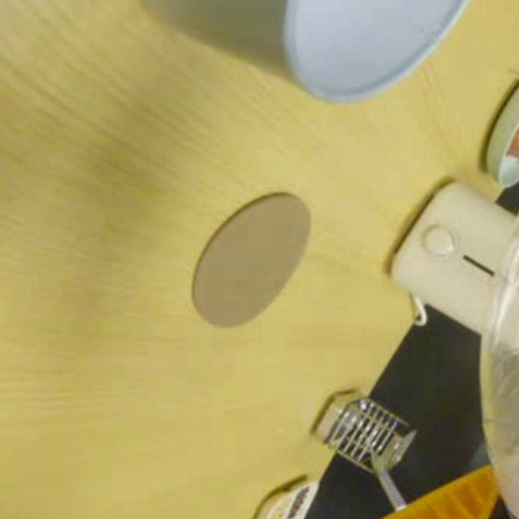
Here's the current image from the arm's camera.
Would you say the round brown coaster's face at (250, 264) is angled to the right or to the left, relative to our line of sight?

Right

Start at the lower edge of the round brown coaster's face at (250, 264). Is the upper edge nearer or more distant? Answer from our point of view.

Nearer

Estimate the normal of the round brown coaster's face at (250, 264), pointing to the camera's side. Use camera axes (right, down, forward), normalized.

x=0.67, y=0.45, z=-0.59

